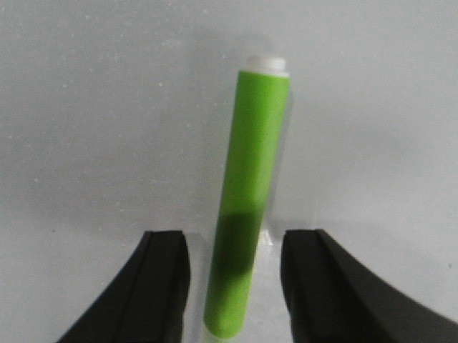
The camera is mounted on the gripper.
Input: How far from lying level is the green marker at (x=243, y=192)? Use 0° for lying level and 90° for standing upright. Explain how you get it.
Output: Ends: upper (x=265, y=55); lower (x=220, y=337)
Axis, lower to upper (right, down, forward): [0.14, -0.94, -0.31]
Up: [0.01, 0.28, -0.96]
Result: 2 degrees
